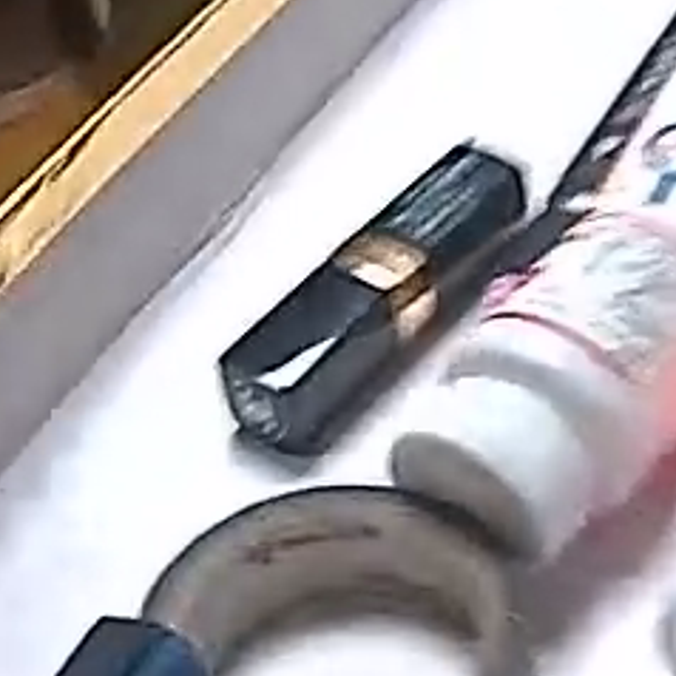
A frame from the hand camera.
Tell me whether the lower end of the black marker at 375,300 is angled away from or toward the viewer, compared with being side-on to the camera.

Toward.

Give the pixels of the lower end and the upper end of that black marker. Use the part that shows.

243,439 and 508,162

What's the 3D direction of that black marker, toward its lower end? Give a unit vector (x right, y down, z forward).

(-0.61, 0.63, -0.47)

